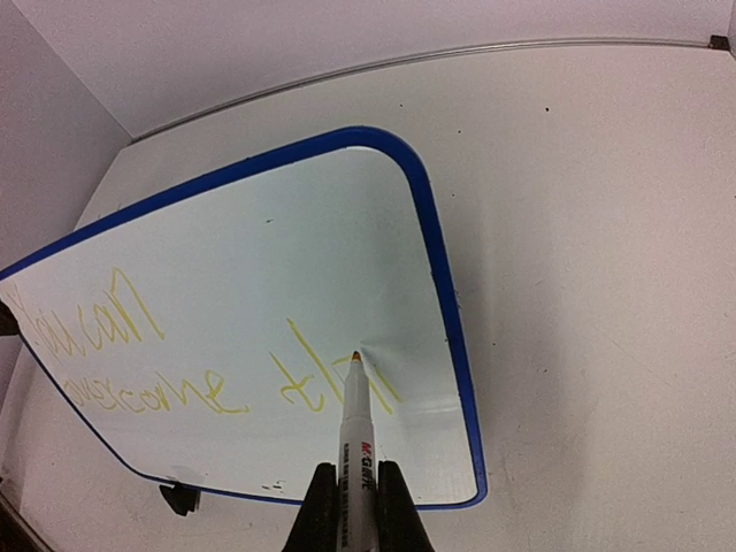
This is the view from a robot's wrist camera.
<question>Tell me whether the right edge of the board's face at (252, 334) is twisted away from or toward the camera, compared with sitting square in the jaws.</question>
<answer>toward the camera</answer>
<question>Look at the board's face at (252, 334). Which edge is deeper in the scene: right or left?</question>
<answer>the left edge</answer>
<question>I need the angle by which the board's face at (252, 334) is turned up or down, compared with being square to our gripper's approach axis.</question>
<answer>down by 5°</answer>
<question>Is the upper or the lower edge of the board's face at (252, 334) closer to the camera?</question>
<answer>the upper edge</answer>
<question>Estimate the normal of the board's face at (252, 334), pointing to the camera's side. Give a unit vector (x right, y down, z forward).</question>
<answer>(-0.17, 0.51, -0.84)</answer>
